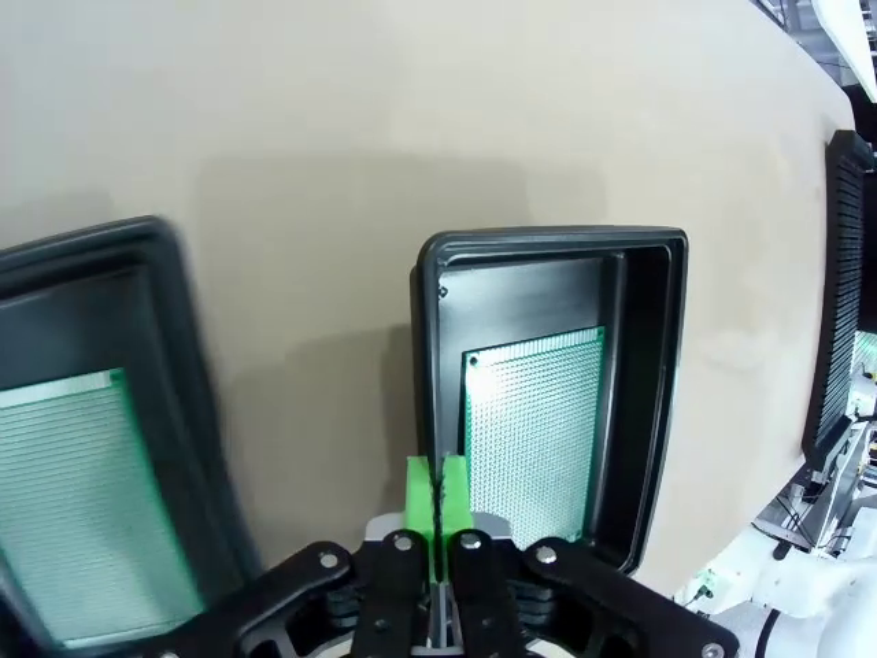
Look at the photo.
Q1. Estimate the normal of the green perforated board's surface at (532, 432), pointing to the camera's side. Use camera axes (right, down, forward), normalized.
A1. (0.46, 0.23, -0.86)

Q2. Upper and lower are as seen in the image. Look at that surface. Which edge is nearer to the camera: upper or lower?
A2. the upper edge

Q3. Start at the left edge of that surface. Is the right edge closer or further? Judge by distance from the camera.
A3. further

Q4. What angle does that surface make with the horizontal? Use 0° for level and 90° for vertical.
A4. 5°

